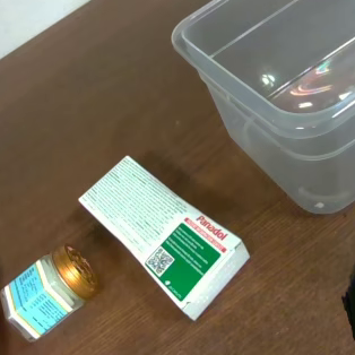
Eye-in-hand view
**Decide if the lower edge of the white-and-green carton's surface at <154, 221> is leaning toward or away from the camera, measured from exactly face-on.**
Toward.

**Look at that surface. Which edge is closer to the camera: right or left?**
Right.

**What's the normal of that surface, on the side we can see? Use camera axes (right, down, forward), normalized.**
x=-0.35, y=-0.56, z=-0.75

